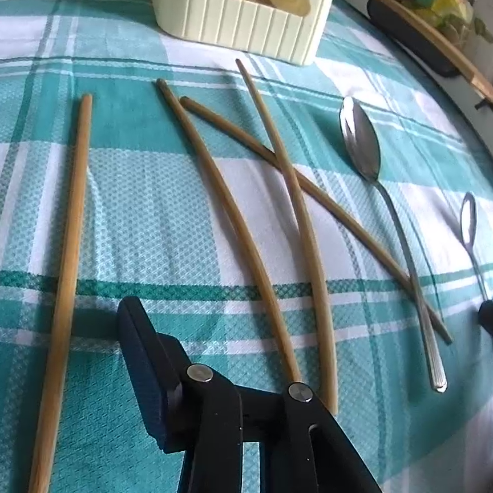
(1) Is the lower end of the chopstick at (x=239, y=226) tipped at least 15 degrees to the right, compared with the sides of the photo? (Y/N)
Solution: Y
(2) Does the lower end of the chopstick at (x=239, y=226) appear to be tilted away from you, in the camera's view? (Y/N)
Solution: N
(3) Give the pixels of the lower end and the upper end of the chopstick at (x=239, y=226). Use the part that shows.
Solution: (x=295, y=383) and (x=158, y=79)
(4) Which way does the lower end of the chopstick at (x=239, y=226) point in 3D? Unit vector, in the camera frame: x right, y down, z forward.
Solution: [0.39, 0.83, -0.40]
